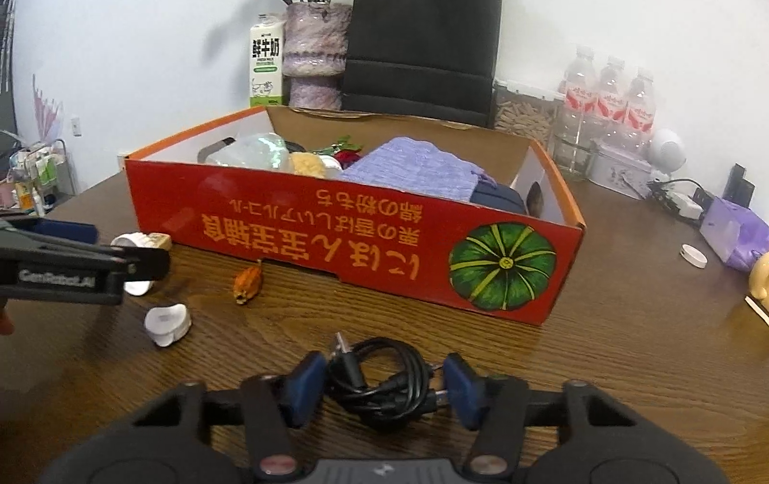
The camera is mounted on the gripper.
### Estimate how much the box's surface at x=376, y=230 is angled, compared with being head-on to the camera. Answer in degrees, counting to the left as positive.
18

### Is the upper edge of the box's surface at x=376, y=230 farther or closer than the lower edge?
closer

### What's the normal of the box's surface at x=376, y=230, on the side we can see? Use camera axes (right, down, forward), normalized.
x=-0.26, y=0.51, z=-0.82

